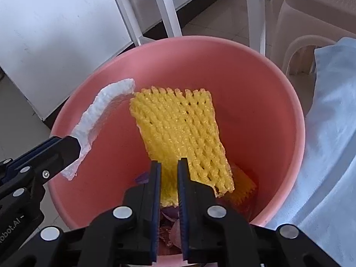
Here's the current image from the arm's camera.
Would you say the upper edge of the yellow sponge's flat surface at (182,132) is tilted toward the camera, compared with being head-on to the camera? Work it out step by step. Normal (right, down, forward): [0.29, -0.44, -0.85]
Result: no
